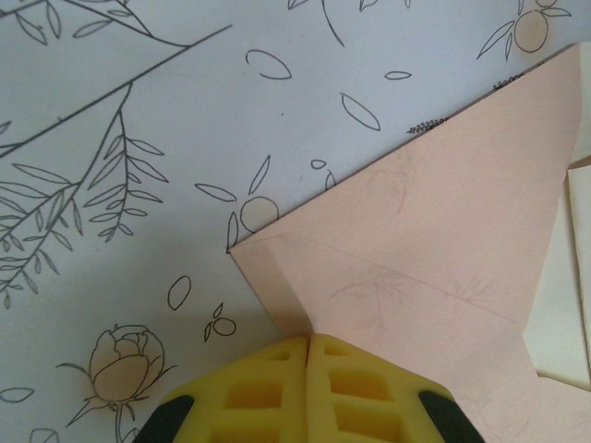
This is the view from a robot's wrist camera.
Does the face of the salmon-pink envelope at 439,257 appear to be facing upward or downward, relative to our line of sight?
Down.
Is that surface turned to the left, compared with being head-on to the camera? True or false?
False.
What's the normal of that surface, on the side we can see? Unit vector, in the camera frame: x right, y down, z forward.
(0.26, 0.16, -0.95)
